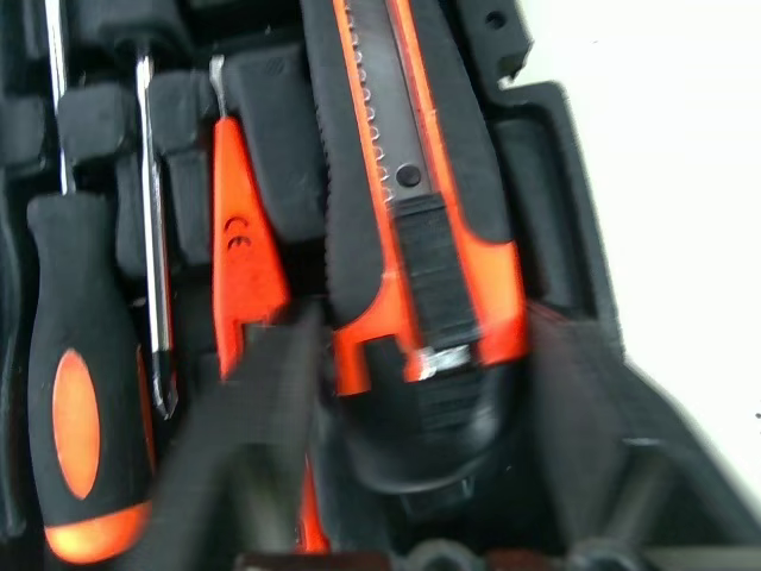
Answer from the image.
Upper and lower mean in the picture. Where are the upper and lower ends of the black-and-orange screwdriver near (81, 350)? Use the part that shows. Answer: (66, 149) and (97, 561)
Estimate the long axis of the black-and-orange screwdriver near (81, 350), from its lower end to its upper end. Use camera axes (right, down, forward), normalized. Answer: (-0.21, -0.95, 0.21)
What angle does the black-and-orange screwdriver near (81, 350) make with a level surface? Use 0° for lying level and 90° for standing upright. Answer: 2 deg
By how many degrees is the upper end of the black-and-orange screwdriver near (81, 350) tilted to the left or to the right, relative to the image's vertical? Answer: Left by 4 deg
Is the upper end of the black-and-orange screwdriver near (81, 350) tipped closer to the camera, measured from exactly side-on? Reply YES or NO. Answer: NO
